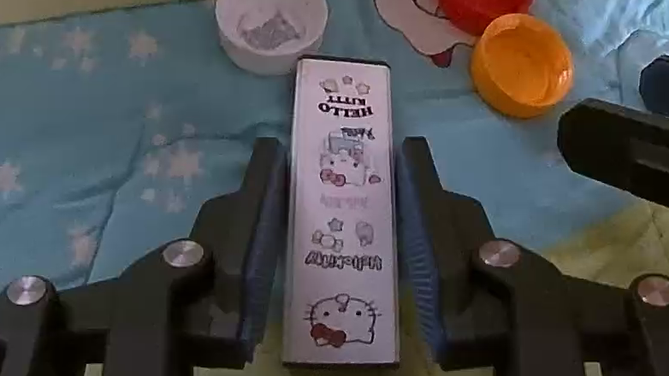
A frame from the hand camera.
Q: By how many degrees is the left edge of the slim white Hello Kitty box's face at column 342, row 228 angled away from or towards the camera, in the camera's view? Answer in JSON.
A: {"direction": "towards", "degrees": 8}
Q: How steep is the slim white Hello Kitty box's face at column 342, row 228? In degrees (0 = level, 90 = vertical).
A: 2 degrees.
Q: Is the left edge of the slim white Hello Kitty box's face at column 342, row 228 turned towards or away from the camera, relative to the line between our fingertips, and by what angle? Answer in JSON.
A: {"direction": "towards", "degrees": 7}
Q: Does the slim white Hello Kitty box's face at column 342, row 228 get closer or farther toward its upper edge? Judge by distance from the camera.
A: Farther.
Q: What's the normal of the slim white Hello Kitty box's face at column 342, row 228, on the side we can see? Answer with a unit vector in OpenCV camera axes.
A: x=0.11, y=-0.32, z=-0.94
